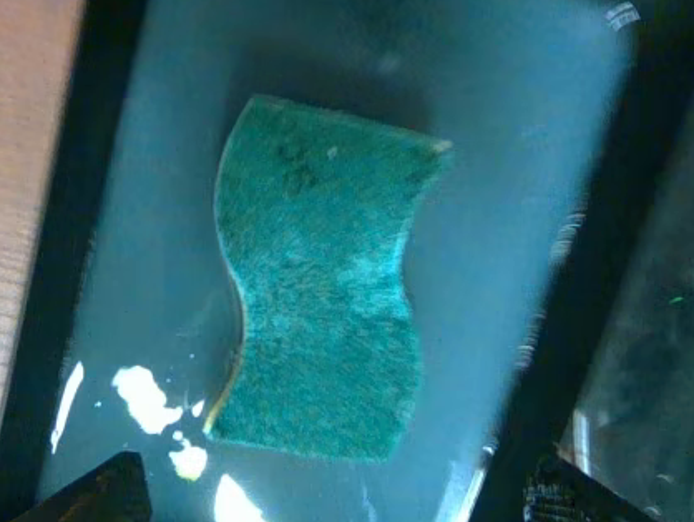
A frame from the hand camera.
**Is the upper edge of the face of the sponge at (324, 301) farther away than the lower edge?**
no

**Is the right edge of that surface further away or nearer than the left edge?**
further away

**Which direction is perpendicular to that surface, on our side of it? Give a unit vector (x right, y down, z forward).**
x=0.19, y=0.16, z=-0.97

